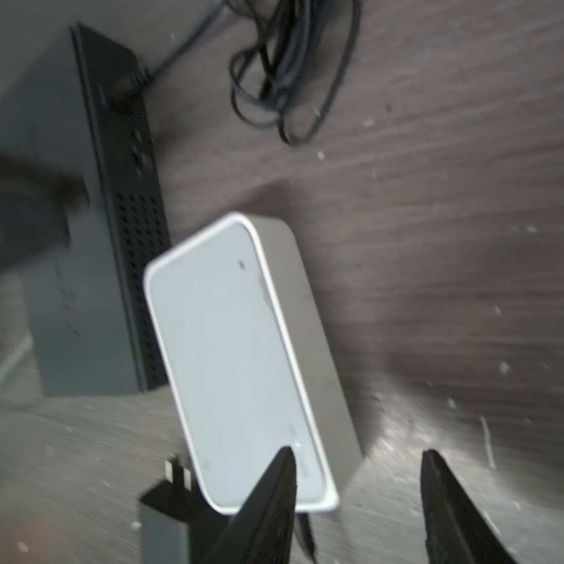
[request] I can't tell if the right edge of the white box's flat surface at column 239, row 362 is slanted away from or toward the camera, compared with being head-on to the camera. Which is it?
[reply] Toward
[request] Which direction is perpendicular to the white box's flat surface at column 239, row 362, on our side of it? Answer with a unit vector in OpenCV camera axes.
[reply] x=-0.62, y=0.09, z=-0.78
